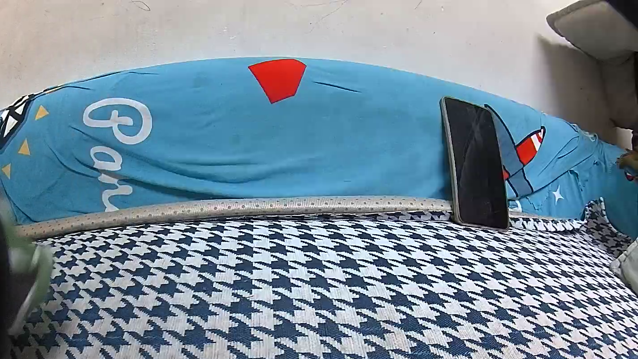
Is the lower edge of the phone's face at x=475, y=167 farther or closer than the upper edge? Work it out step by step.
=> Normal (right, down, forward): [0.13, -0.34, -0.93]
Result: Closer.
